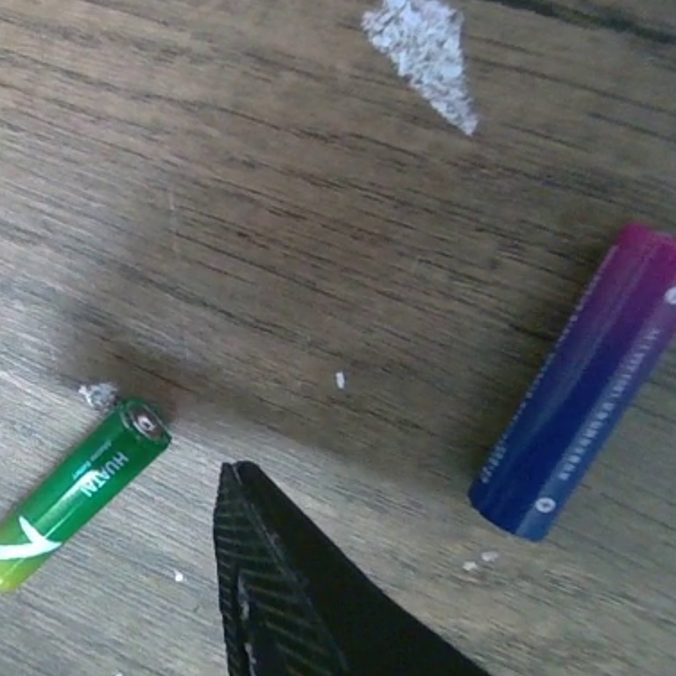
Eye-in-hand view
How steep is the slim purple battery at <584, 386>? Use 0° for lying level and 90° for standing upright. 4°
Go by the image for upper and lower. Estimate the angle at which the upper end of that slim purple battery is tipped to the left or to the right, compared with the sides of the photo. right by 31°
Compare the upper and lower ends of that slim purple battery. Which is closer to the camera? upper
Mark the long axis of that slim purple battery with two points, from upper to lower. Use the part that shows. <673, 237> and <500, 527>
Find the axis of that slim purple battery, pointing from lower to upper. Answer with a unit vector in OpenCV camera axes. [0.42, -0.88, -0.23]
